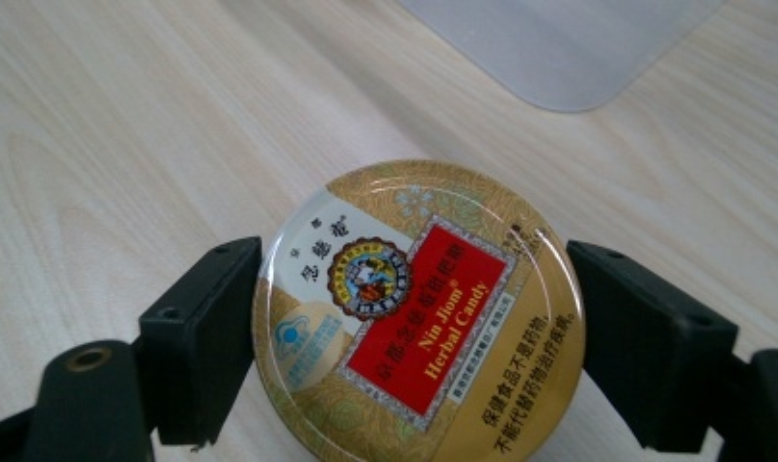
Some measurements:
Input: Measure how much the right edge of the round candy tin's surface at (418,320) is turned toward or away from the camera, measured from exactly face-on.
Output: Away by 6°
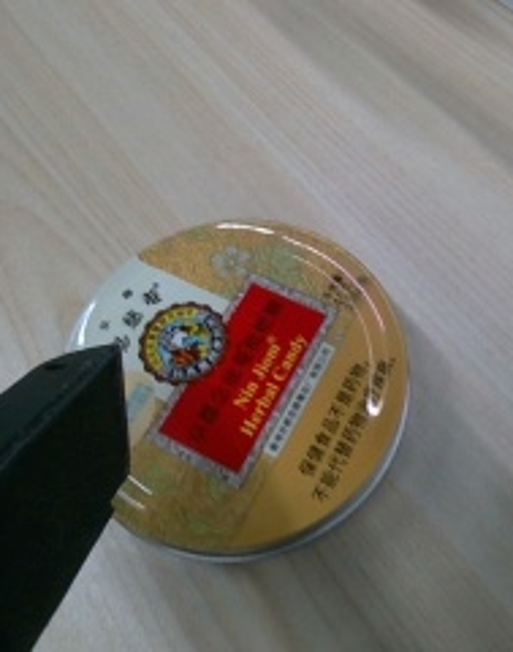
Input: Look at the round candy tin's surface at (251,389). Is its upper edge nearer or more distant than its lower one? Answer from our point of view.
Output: More distant
